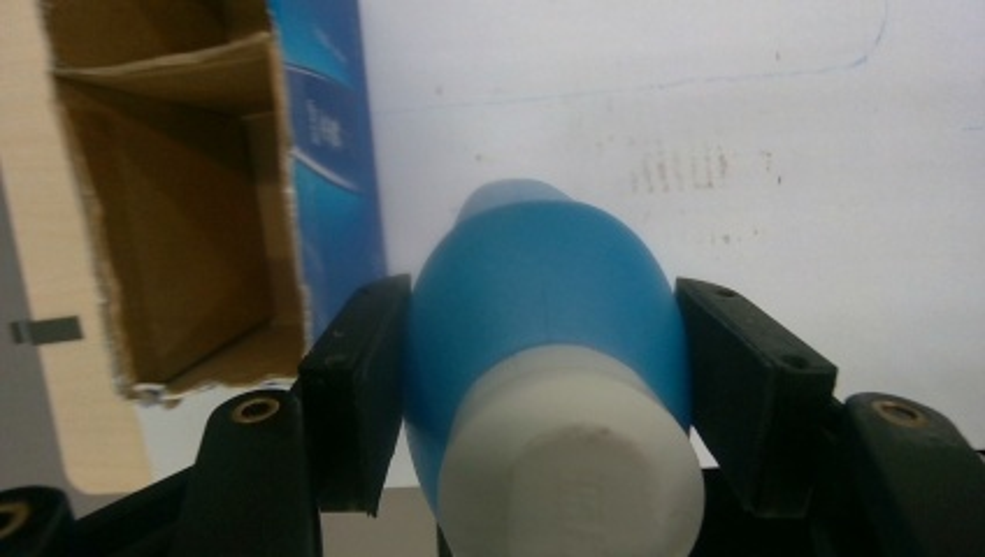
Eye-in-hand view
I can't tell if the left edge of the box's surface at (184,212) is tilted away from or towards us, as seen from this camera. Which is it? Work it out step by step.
Normal (right, down, forward): (0.99, -0.10, -0.04)
Result: towards us
